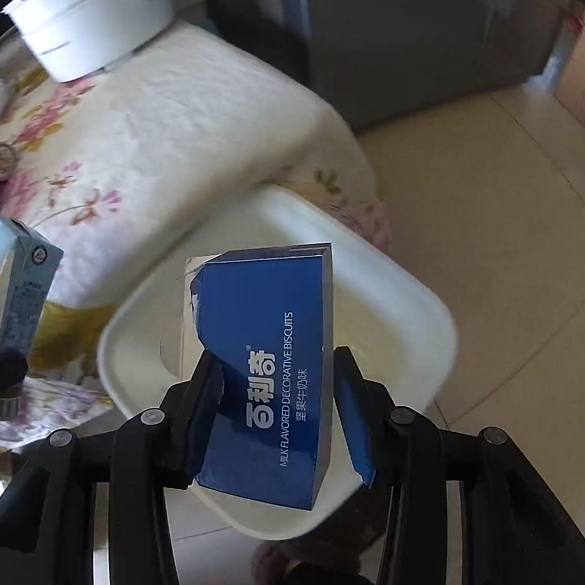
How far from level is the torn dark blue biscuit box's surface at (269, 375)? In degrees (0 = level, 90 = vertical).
14 degrees
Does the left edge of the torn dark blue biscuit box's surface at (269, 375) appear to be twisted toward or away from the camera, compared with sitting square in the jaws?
Away from the camera
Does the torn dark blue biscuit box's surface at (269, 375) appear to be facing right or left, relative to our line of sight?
Left
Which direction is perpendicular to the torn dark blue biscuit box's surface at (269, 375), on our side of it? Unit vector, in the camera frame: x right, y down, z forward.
(-0.29, -0.14, -0.95)
